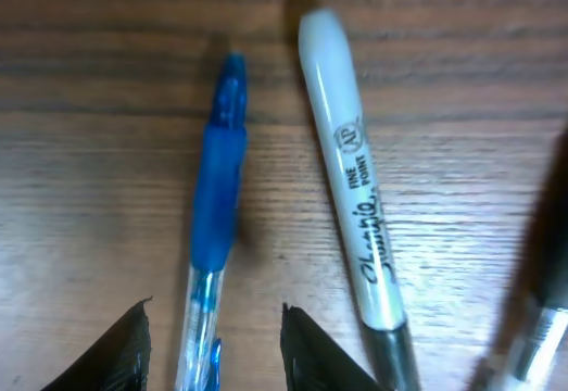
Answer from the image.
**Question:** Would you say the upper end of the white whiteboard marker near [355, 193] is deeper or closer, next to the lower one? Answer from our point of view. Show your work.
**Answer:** Ends: upper [312, 12]; lower [400, 390]
Axis, lower to upper (right, down, forward): [-0.27, -0.89, -0.36]
Result: closer

